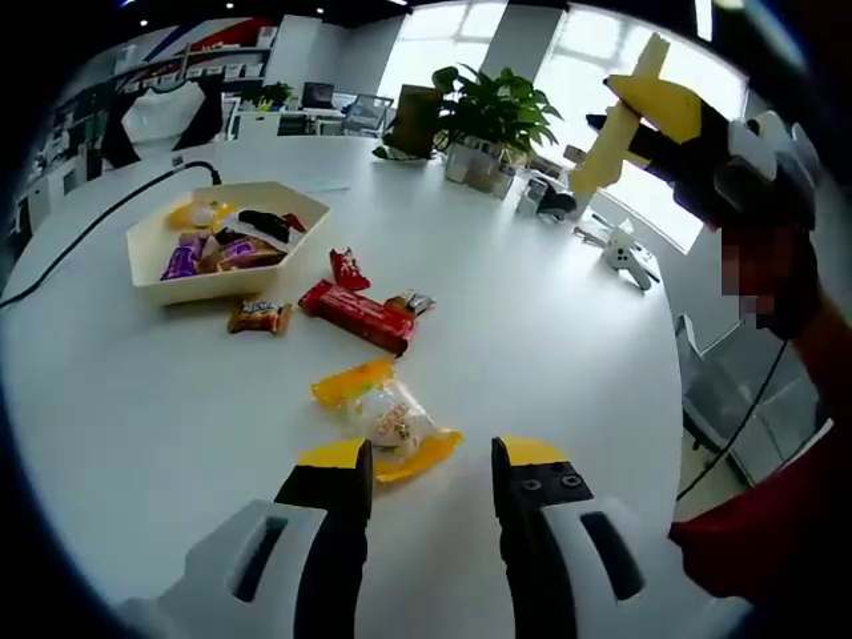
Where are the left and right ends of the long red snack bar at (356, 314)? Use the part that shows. (304, 290) and (410, 338)
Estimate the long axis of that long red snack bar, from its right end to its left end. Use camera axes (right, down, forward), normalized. (-0.92, -0.39, 0.09)
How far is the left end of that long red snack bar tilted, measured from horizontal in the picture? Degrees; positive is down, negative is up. -25
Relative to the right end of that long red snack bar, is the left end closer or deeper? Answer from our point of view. Deeper
